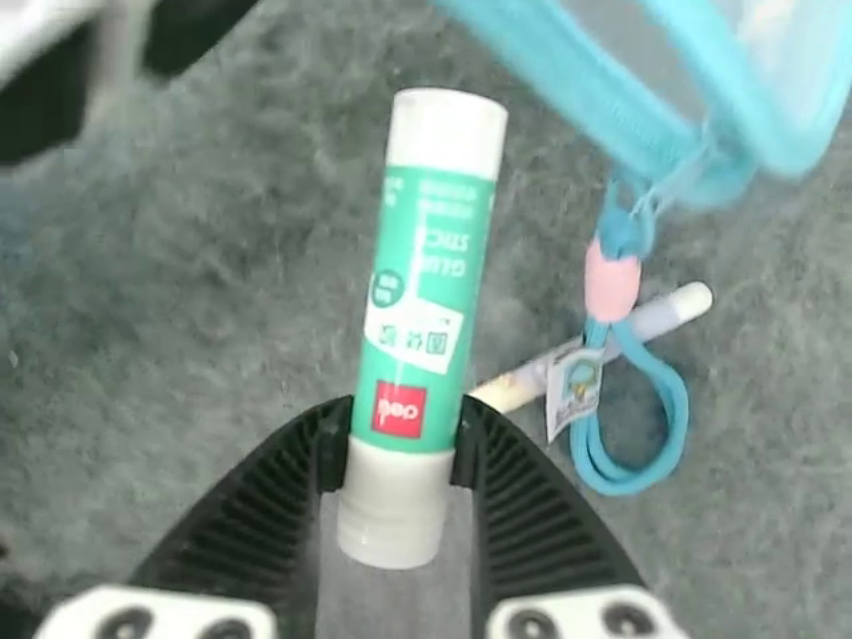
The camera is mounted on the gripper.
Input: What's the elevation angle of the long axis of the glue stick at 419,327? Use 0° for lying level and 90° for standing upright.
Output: 4 degrees
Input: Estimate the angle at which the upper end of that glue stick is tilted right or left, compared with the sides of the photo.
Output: 9 degrees right
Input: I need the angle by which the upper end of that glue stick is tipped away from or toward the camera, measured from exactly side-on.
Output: 9 degrees toward
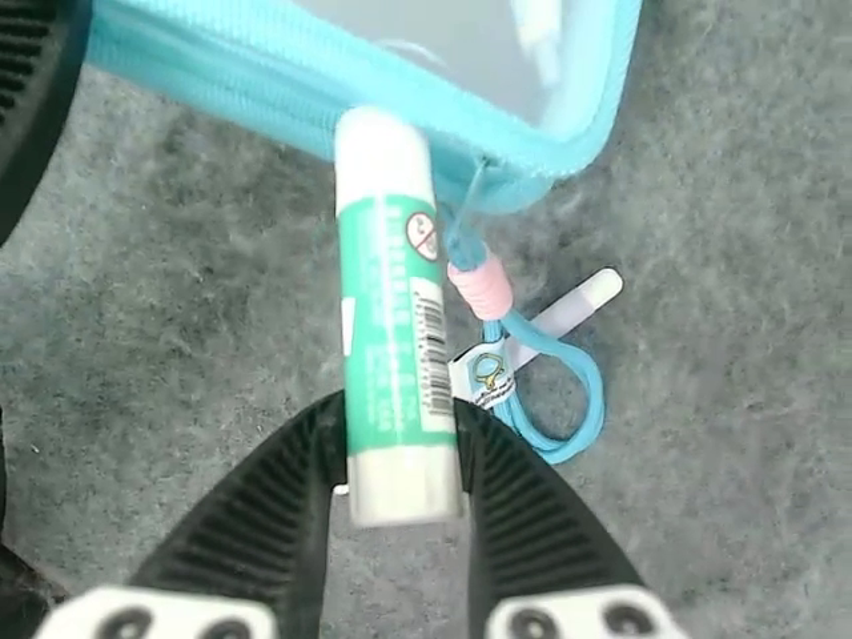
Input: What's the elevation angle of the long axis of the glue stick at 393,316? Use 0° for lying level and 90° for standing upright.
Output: 33 degrees
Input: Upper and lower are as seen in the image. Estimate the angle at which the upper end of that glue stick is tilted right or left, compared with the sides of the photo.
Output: 5 degrees left
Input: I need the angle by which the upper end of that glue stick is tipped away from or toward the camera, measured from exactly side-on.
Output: 21 degrees away
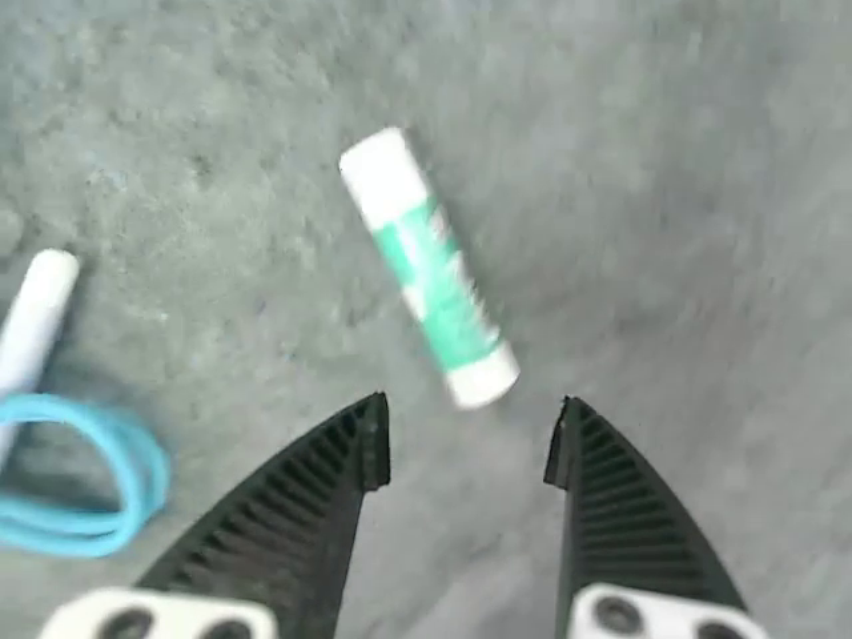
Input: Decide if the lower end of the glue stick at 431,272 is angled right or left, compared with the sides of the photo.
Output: Right
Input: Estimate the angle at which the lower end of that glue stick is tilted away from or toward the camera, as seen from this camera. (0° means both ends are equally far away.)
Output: 4 degrees away
